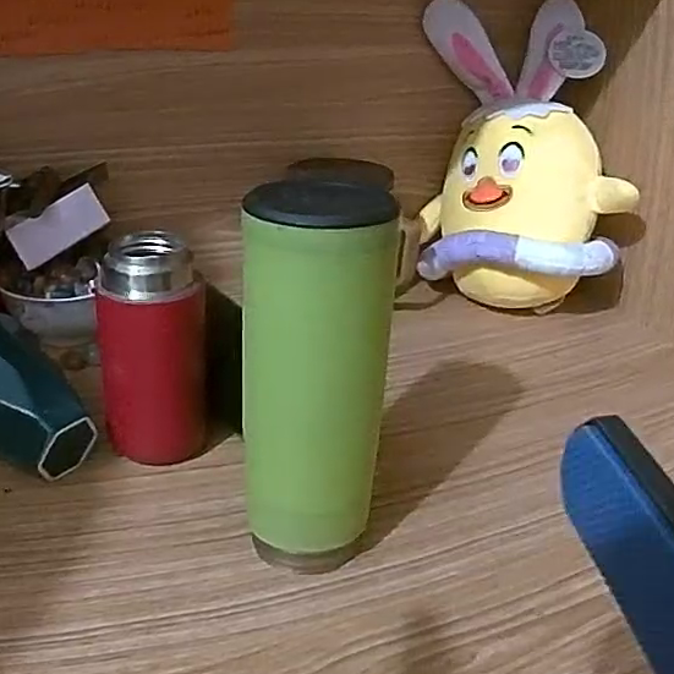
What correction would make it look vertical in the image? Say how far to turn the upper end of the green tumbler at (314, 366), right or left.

Turn it left by 2 degrees.

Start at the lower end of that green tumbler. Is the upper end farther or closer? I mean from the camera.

Closer.

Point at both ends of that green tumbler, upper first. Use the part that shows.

(318, 169) and (308, 562)

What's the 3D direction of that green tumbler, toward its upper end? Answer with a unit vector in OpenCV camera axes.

x=0.03, y=-0.89, z=-0.45

